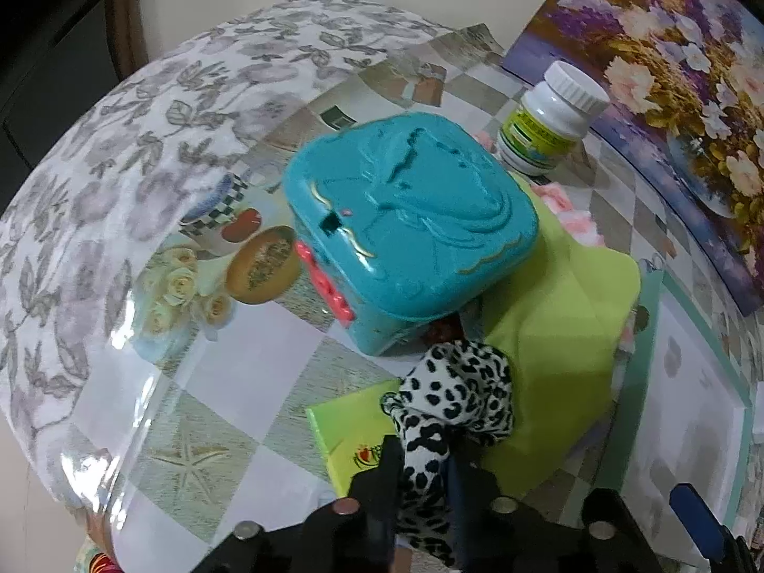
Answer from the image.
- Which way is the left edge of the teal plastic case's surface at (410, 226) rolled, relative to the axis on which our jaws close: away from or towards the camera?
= towards the camera
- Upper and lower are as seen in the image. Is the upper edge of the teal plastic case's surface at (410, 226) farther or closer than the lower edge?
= farther
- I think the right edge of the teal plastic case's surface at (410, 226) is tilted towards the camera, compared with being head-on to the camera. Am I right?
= no
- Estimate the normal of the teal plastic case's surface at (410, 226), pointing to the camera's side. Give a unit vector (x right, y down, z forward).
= x=0.13, y=-0.35, z=-0.93
